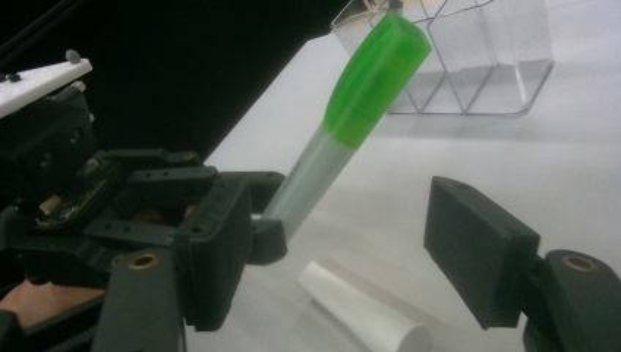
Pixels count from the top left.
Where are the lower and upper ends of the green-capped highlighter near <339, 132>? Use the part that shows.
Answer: <275, 230> and <410, 23>
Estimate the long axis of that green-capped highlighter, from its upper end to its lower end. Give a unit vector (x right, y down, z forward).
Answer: x=-0.43, y=0.67, z=0.60
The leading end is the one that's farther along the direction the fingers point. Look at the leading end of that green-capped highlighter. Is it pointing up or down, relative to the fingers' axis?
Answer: down
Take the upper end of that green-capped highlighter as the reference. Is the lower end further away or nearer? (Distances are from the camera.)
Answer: further away
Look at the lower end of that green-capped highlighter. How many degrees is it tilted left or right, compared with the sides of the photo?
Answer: left by 33°
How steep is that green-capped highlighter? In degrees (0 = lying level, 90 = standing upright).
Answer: 30°
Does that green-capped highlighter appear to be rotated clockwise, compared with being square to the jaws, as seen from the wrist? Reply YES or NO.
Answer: YES
